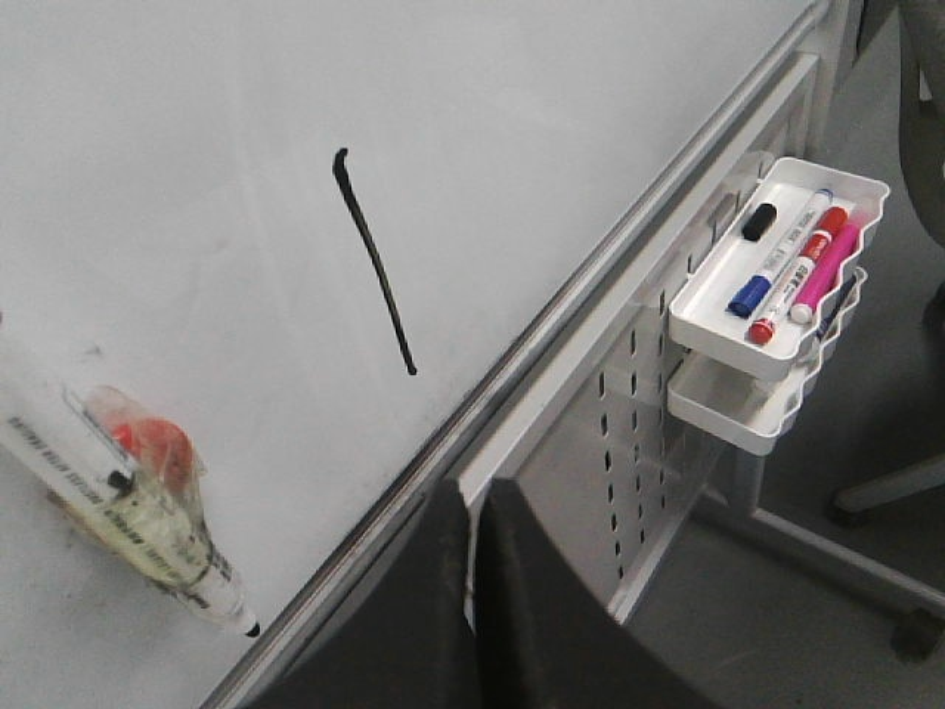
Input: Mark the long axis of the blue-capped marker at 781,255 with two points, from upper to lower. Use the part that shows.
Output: 828,190 and 736,316
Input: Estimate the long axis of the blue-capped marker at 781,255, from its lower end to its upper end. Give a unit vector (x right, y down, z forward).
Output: x=0.62, y=-0.65, z=0.44
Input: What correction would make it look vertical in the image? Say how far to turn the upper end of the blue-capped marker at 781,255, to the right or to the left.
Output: turn it to the left by 36°
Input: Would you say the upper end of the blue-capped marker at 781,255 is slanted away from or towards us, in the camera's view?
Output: away from us
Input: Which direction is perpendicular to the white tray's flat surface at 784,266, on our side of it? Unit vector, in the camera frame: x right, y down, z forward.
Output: x=-0.21, y=-0.66, z=-0.72
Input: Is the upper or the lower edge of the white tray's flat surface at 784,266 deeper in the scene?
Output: the upper edge
